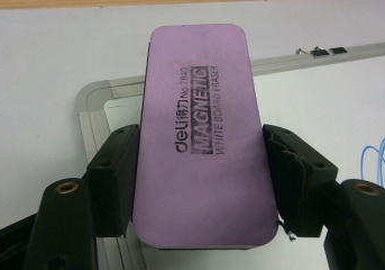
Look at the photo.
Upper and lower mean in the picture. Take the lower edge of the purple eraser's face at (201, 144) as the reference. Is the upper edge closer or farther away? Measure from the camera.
Farther away

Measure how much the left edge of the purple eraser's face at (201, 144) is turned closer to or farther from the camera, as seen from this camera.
5° closer

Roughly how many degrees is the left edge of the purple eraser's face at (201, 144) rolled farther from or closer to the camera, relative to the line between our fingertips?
0°

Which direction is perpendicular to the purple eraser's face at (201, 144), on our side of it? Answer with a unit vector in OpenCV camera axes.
(0.05, -0.40, -0.91)

